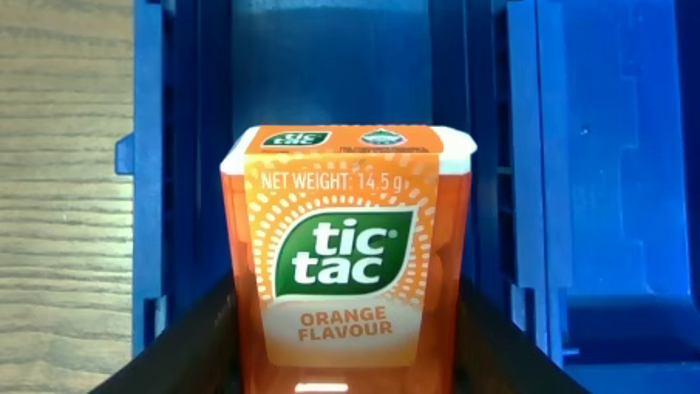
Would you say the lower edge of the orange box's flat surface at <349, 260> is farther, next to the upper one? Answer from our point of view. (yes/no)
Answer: Yes.
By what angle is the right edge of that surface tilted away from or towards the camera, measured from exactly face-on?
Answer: Away by 2°.
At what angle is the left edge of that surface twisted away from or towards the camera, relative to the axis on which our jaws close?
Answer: Towards by 4°.
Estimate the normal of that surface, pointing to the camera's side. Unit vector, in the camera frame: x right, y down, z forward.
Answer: x=0.03, y=0.39, z=-0.92
